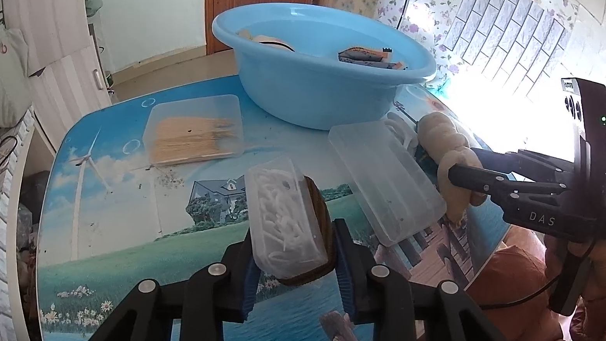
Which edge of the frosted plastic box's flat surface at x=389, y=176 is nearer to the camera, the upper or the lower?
The lower edge

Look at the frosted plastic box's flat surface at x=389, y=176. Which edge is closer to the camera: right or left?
The left edge

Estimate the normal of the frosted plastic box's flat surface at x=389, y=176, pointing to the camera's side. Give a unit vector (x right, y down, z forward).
[0.13, -0.65, -0.75]

